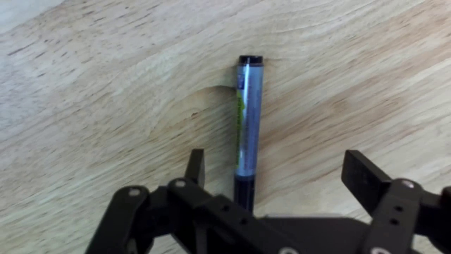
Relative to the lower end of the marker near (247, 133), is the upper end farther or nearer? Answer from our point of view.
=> Nearer
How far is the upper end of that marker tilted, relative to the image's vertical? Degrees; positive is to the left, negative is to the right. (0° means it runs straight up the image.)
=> -3
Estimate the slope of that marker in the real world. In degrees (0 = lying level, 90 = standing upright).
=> 2 deg
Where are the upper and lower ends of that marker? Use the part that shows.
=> (250, 55) and (244, 211)
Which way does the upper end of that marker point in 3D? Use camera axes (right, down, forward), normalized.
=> (0.02, -0.96, -0.27)
